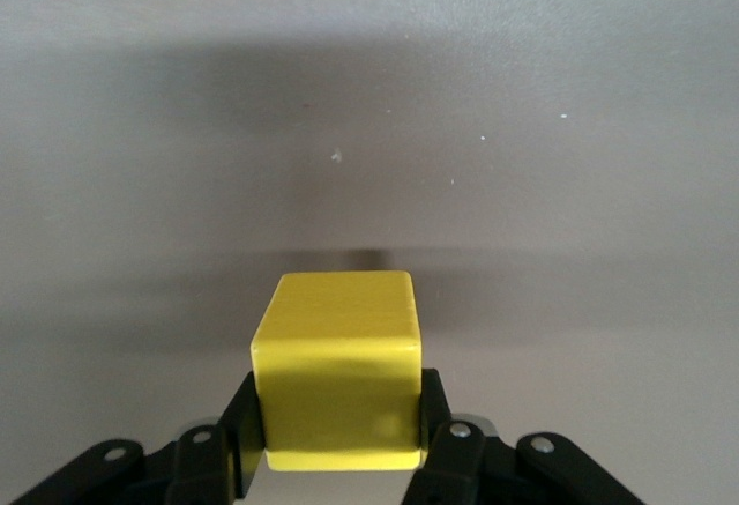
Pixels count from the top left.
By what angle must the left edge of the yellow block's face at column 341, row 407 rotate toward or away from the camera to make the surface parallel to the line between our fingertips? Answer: Turn it 2 degrees toward the camera
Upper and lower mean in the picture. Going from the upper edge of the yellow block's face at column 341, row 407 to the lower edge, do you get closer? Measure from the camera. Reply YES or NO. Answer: NO
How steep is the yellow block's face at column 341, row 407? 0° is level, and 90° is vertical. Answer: 8 degrees
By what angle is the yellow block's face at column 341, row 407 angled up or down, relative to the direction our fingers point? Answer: 9 degrees down
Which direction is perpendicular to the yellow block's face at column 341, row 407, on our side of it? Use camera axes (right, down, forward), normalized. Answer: (-0.02, 0.32, -0.95)
